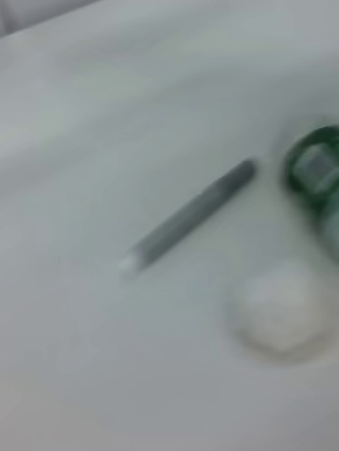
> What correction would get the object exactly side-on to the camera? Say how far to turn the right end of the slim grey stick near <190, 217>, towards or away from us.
turn it 23° towards us
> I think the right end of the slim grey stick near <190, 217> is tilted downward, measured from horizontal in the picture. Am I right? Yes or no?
no
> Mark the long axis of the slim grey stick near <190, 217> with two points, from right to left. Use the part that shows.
<256, 164> and <124, 271>
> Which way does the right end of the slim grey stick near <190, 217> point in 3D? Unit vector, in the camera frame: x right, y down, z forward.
(0.72, -0.58, 0.37)
